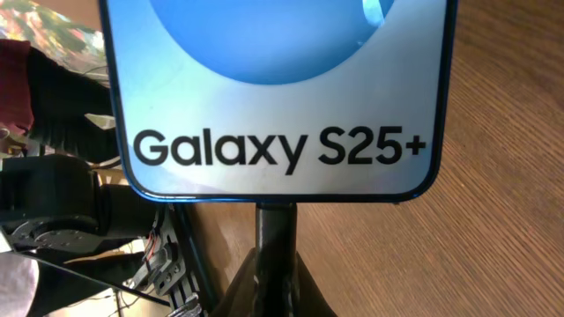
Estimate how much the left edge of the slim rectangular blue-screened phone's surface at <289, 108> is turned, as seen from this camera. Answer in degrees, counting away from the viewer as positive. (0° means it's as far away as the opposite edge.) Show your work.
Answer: Normal (right, down, forward): [-0.05, 0.24, -0.97]
Result: 1
